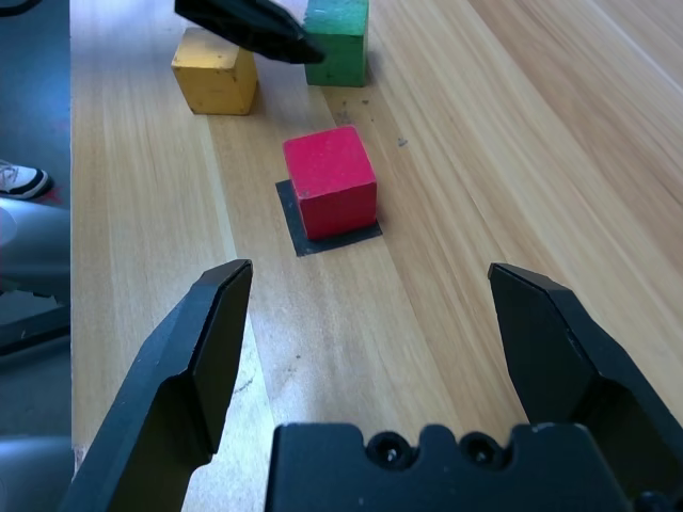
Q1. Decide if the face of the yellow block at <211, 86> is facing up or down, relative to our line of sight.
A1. down

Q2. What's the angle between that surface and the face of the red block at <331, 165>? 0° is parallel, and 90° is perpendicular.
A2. 90 degrees

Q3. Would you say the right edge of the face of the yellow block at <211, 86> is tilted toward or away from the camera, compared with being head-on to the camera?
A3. toward the camera

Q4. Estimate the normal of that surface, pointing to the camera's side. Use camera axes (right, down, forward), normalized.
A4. (-0.07, 0.88, -0.47)

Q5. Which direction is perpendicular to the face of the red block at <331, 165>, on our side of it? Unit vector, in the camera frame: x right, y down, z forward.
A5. (-0.05, -0.46, -0.88)

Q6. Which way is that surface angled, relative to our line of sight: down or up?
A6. up

